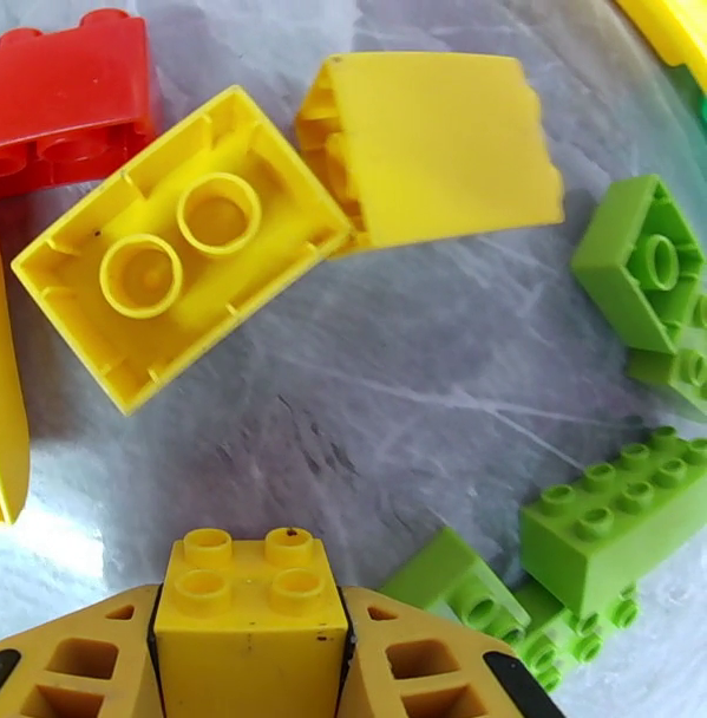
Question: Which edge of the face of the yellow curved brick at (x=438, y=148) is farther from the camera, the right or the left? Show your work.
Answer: Normal (right, down, forward): [0.28, 0.12, -0.95]
Result: the right edge

